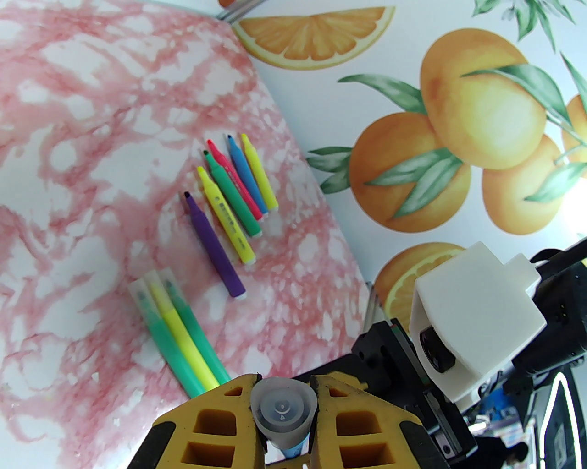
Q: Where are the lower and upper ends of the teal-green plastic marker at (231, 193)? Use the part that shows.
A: (258, 236) and (204, 151)
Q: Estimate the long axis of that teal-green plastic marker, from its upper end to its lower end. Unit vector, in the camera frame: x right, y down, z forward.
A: (0.50, 0.82, 0.29)
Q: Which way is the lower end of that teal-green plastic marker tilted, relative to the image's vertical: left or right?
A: right
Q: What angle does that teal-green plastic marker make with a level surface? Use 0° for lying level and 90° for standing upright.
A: 2 degrees
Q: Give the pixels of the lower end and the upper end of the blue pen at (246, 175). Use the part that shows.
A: (265, 214) and (227, 136)
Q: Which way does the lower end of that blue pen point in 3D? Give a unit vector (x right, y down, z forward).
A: (0.43, 0.90, 0.05)
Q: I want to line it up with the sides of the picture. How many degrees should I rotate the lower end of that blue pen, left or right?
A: turn it left by 26 degrees
